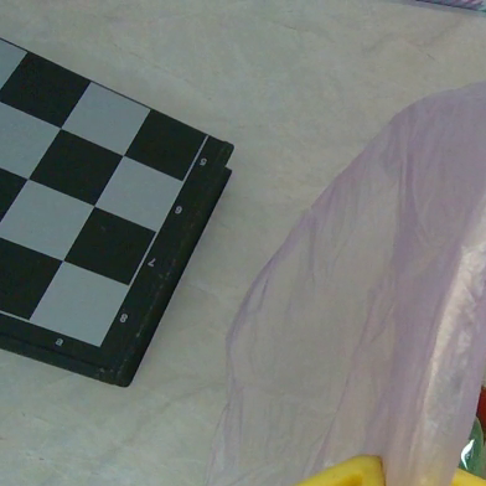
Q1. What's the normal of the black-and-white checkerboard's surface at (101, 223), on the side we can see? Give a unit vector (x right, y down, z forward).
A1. (0.06, -0.31, -0.95)

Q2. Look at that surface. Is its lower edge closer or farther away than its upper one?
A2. Closer

